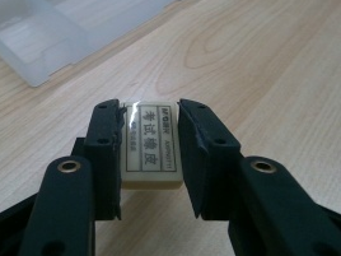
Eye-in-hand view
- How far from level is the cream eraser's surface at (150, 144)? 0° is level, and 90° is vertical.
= 2 deg.
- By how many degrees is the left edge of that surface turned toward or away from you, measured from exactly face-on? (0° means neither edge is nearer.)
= Toward by 6 deg.
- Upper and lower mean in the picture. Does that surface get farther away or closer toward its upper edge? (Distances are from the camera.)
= Farther away.
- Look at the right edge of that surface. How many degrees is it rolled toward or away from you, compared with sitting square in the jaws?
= 0 deg.
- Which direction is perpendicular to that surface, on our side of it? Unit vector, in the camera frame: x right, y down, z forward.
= [0.15, -0.54, -0.83]
